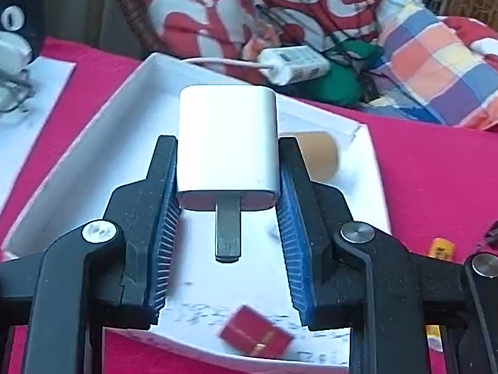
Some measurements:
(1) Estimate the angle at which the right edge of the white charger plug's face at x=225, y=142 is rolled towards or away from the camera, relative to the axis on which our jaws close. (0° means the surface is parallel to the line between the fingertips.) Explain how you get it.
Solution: Normal (right, down, forward): [0.09, -0.38, -0.92]
Line between the fingertips: [1.00, -0.01, 0.07]
Result: 2 deg away from the camera
